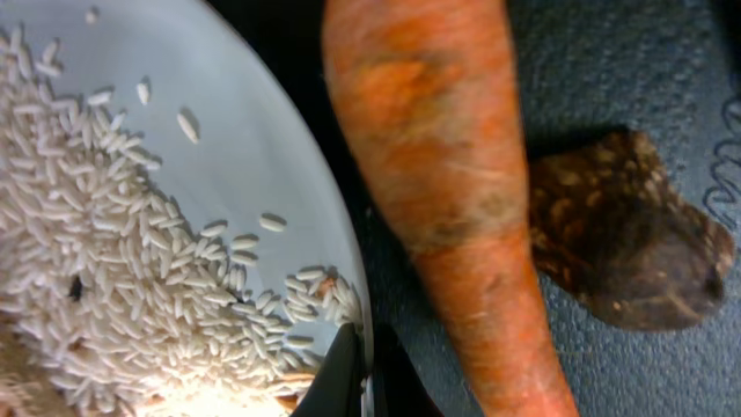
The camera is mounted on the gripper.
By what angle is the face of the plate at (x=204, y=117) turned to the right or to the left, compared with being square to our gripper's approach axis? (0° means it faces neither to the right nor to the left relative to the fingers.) 0°
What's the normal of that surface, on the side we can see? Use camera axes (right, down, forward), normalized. (0.00, 0.30, -0.95)
